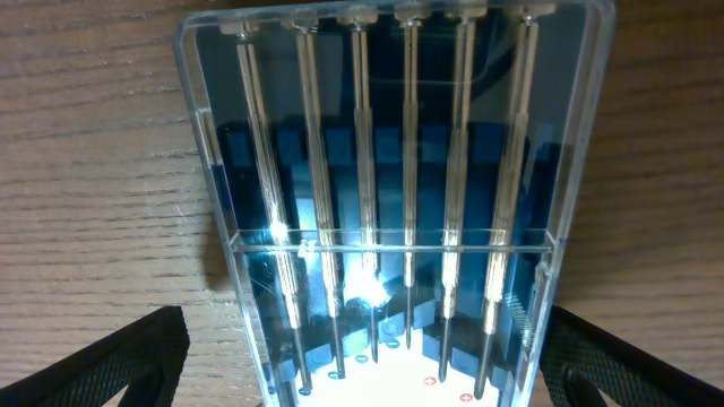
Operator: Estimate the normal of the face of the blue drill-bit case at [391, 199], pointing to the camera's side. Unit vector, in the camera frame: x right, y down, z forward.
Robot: x=-0.06, y=0.43, z=-0.90
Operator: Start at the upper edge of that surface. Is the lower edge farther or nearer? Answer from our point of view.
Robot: farther
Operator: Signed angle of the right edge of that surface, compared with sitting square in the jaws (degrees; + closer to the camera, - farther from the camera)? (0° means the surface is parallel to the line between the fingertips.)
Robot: 4
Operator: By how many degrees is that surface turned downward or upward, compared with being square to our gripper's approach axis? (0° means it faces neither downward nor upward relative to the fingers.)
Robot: 1° downward
